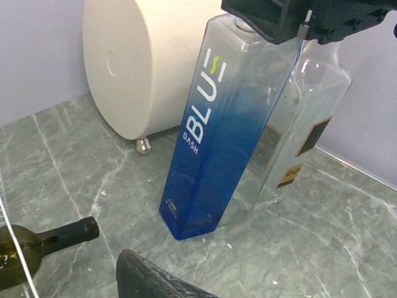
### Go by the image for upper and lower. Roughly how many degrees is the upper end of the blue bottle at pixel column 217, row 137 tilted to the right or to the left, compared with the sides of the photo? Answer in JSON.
{"direction": "right", "degrees": 21}

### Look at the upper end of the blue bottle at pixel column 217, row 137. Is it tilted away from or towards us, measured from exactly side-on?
towards

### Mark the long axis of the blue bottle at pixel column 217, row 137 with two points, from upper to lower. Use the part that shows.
column 263, row 17 and column 178, row 239

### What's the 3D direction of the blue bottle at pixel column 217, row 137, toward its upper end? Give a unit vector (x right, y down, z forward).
x=0.23, y=-0.77, z=-0.59

